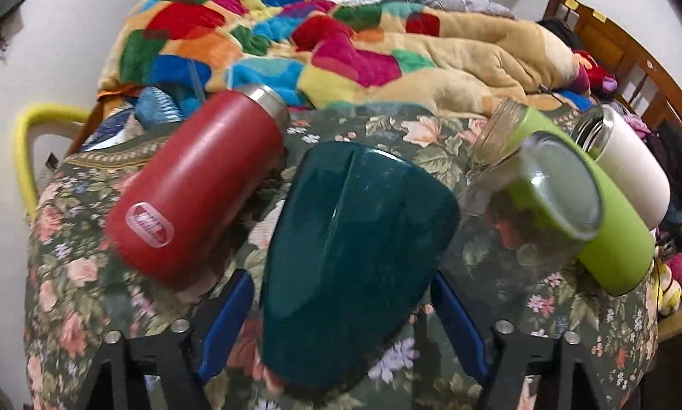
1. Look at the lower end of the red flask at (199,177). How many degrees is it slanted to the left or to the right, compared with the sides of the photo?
38 deg to the left
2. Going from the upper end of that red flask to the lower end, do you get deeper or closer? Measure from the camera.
Closer
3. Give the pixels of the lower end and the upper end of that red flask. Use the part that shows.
(136,271) and (275,93)
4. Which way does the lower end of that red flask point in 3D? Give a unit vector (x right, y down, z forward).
[-0.41, 0.78, -0.47]
